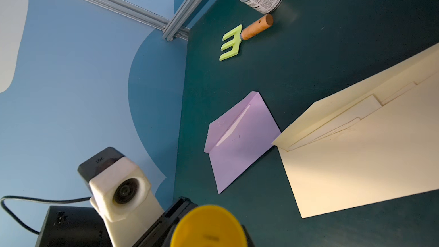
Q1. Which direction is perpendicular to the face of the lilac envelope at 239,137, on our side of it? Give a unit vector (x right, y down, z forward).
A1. (-0.80, -0.15, -0.58)

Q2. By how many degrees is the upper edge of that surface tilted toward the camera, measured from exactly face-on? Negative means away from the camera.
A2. -9

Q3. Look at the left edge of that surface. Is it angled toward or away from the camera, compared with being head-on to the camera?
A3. away from the camera

